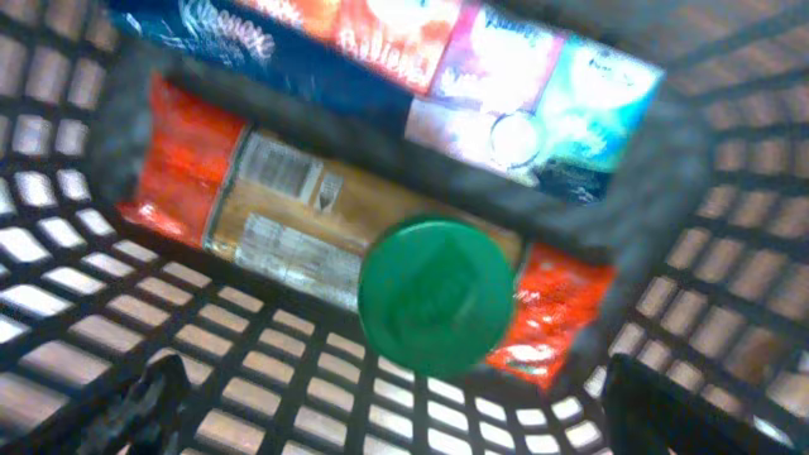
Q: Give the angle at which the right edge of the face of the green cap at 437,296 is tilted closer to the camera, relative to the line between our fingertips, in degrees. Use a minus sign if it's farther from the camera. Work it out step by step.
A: Normal (right, down, forward): x=-0.01, y=0.14, z=-0.99
Line between the fingertips: x=1.00, y=0.01, z=0.00
Result: 1
